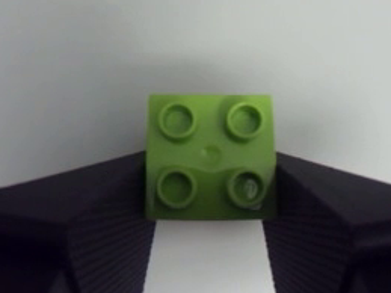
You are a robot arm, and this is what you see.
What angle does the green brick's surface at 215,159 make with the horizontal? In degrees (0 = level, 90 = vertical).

2 deg

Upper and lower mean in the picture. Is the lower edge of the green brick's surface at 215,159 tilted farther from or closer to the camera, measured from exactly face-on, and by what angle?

8 deg closer

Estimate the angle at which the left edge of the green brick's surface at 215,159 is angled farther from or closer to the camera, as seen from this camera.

4 deg closer

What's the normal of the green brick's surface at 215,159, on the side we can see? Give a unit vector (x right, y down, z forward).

x=0.01, y=-0.18, z=-0.98

